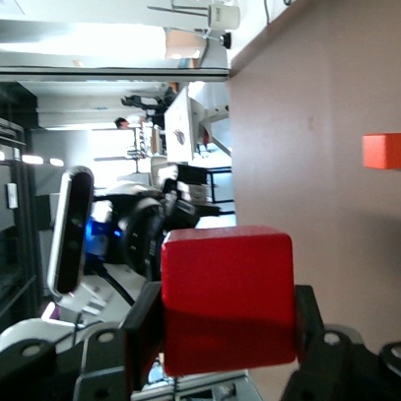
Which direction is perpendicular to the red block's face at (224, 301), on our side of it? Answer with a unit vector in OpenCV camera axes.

(-0.05, 0.02, -1.00)

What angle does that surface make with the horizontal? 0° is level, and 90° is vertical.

78°

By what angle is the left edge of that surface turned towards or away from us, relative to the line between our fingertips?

towards by 5°

